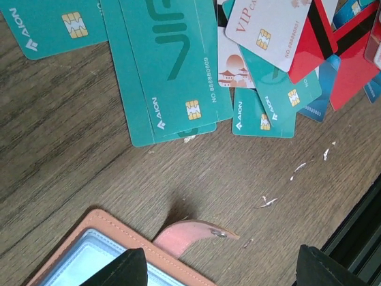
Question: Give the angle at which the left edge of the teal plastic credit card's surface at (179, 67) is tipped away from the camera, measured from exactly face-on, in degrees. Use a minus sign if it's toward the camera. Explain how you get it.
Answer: Normal (right, down, forward): (0.35, 0.08, -0.94)
Result: -18

